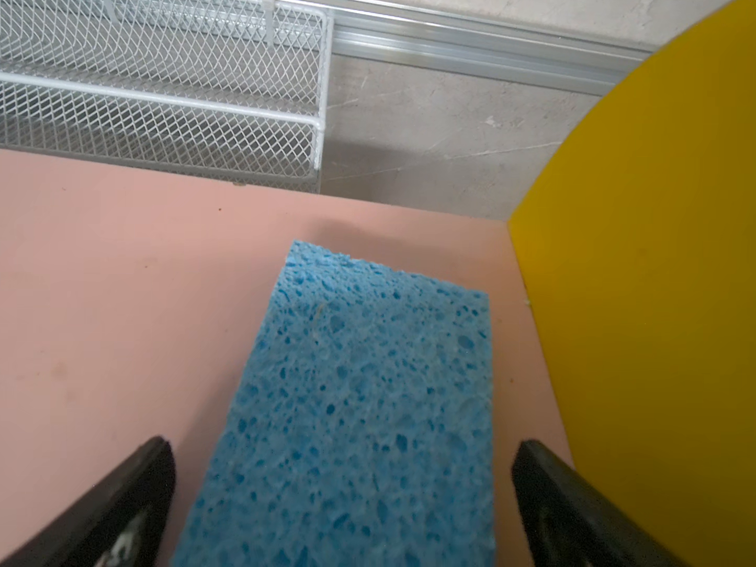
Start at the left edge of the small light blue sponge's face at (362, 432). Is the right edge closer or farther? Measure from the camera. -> Farther
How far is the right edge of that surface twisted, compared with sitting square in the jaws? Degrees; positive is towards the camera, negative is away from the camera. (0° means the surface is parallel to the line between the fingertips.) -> -6
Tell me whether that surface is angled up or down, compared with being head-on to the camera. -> Up
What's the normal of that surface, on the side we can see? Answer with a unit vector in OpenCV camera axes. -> (0.19, -0.53, -0.83)
